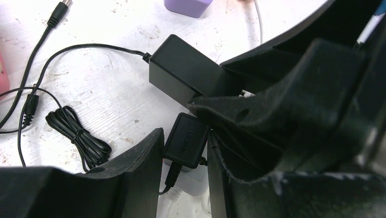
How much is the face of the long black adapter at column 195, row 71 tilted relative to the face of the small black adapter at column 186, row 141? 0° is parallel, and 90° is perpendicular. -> 2 degrees.
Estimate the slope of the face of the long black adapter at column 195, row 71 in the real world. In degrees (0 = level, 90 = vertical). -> 12 degrees.
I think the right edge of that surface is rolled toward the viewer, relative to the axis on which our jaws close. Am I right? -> No.
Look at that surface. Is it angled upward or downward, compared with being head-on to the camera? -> Up.
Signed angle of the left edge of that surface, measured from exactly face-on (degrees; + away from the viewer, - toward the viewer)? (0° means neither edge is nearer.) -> -12
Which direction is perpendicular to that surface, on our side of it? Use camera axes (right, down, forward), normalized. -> (0.17, -0.27, -0.95)
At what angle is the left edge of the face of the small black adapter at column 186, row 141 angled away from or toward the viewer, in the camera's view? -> 8 degrees toward.
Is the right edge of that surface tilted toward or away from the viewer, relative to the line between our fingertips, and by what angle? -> 9 degrees away.
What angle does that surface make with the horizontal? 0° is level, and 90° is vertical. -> 14 degrees.
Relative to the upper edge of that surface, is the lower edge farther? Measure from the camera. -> No.
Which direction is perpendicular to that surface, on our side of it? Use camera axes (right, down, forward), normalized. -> (0.16, -0.31, -0.94)
